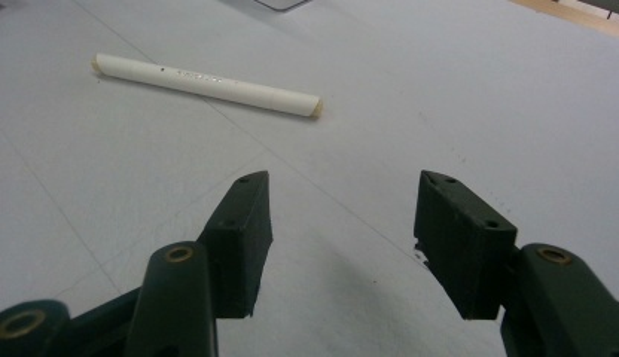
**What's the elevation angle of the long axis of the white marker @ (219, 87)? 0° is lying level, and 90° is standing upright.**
0°

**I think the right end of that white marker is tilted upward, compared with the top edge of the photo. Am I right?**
no

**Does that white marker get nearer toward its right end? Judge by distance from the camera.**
yes

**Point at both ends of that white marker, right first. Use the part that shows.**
(322, 108) and (92, 63)

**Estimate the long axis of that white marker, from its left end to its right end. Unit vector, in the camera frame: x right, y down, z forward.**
x=0.97, y=0.21, z=-0.10

